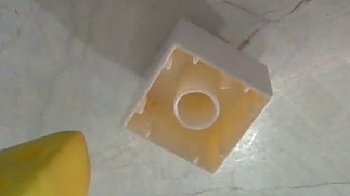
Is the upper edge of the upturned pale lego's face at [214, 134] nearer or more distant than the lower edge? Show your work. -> Normal (right, down, forward): (-0.14, 0.49, -0.86)
Result: Nearer.
